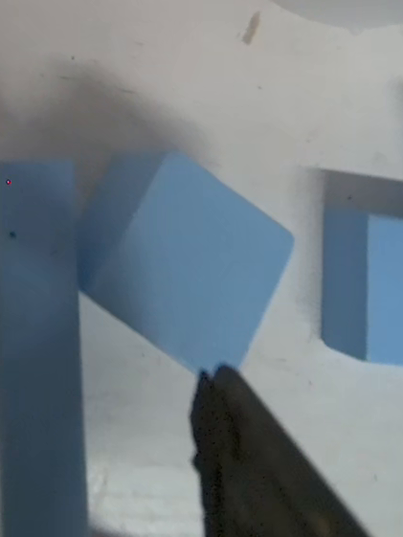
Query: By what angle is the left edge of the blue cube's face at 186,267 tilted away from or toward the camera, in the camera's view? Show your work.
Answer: Normal (right, down, forward): x=0.42, y=0.13, z=-0.90
Result: 24 degrees toward
